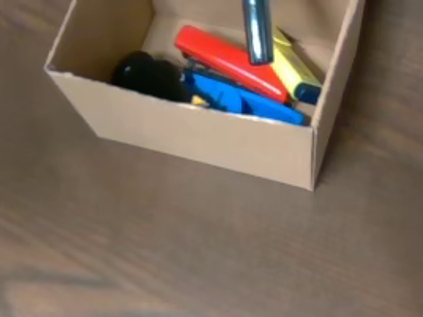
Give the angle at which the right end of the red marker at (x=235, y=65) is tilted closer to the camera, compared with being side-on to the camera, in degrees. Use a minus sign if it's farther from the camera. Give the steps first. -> Ends: right (x=289, y=97); left (x=178, y=32)
Axis, left to right (right, down, forward): [0.83, 0.49, -0.28]
Result: 19
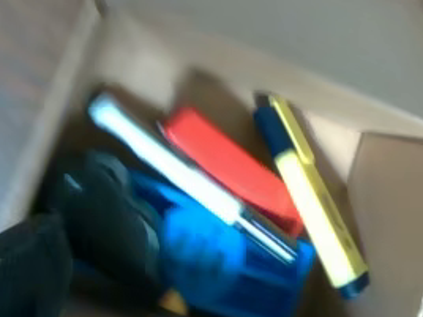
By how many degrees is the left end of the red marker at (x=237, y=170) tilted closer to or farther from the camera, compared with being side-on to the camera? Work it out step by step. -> Ends: left (x=170, y=116); right (x=306, y=225)
Axis, right to left (right, down, forward): [-0.74, -0.59, -0.32]
Result: 22 deg closer
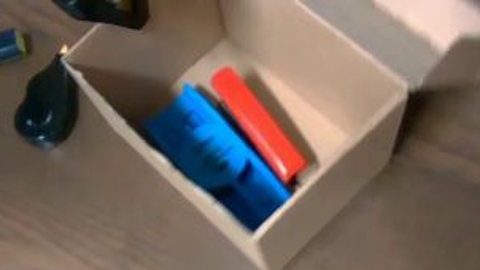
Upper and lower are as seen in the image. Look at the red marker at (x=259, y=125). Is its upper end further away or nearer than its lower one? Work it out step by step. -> Ends: upper (x=218, y=72); lower (x=297, y=176)
Axis, lower to upper (right, down, forward): [-0.54, -0.69, 0.48]
Result: further away
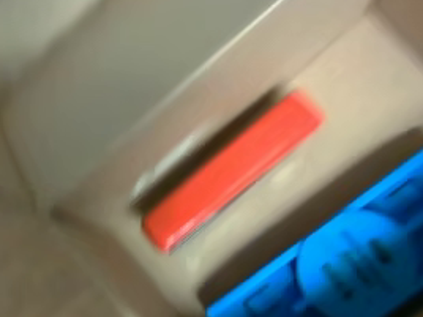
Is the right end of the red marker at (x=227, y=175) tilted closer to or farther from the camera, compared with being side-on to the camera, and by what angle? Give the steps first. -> Ends: right (x=313, y=104); left (x=149, y=238)
Axis, left to right (right, down, forward): [0.77, -0.63, 0.07]
Result: 4 deg farther
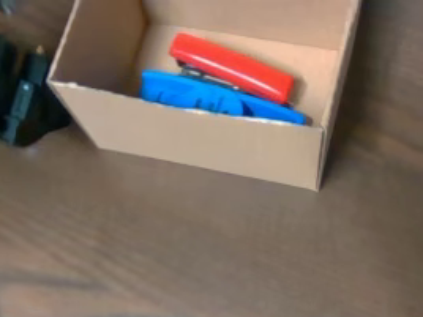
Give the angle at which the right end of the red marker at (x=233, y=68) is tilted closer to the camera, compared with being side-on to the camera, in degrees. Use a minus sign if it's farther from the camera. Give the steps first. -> Ends: right (x=291, y=93); left (x=172, y=42)
Axis, left to right (right, down, forward): [0.90, 0.38, -0.21]
Result: 14
